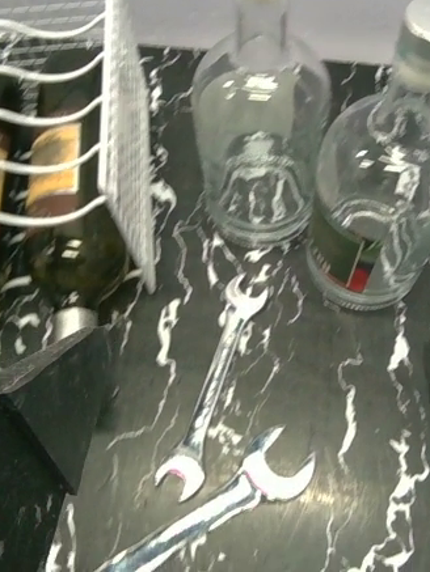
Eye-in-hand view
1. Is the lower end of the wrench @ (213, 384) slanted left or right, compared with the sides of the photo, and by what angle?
Left by 19°.
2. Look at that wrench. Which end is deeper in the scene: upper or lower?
The upper end.
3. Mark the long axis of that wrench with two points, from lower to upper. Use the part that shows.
(172, 499) and (250, 279)
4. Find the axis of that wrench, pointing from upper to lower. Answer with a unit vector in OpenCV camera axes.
x=-0.33, y=0.86, z=-0.38
